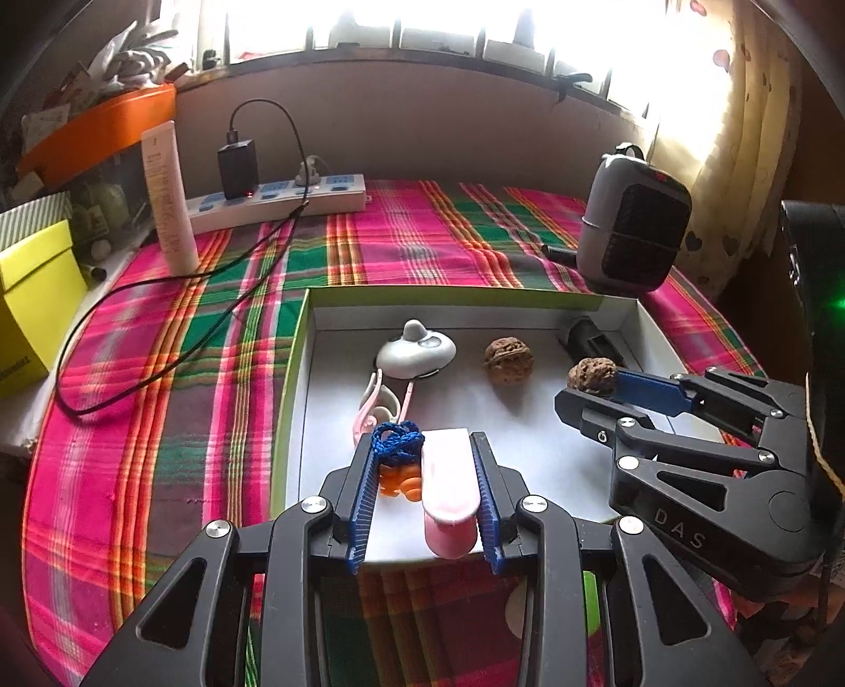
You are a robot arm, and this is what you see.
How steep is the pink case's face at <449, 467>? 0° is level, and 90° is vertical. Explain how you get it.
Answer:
Normal (right, down, forward): x=-0.02, y=-0.85, z=-0.53
Up: x=0.10, y=-0.70, z=-0.71
Result: 15 degrees
